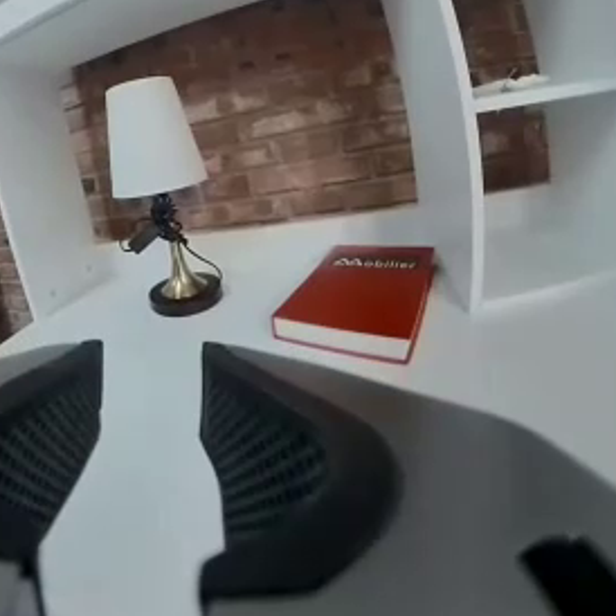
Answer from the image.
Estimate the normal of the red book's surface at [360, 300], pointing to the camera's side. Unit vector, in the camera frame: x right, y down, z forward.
(-0.09, -0.85, -0.52)

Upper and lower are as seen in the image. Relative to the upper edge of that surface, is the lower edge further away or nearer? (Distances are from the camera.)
Nearer.

